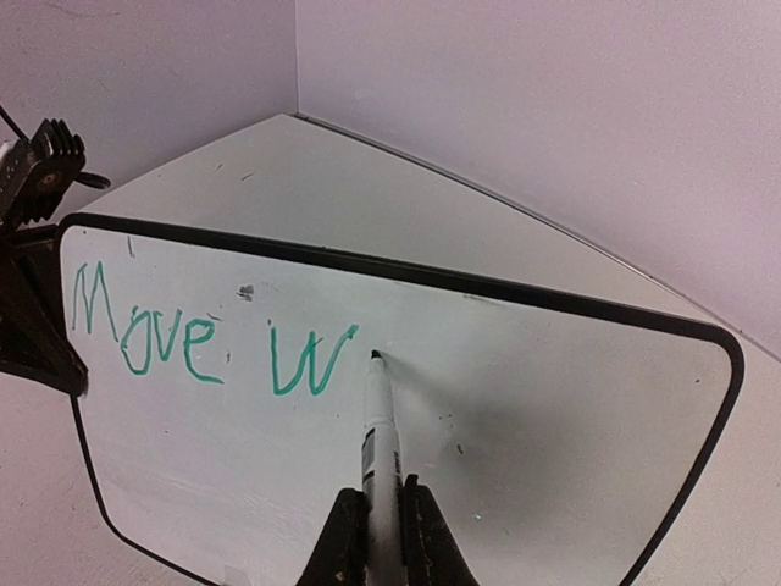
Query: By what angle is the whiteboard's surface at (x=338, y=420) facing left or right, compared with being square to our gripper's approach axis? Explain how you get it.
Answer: Normal (right, down, forward): (-0.17, 0.22, -0.96)
Fingers: (-0.02, -0.44, 0.90)
Result: 12 deg left
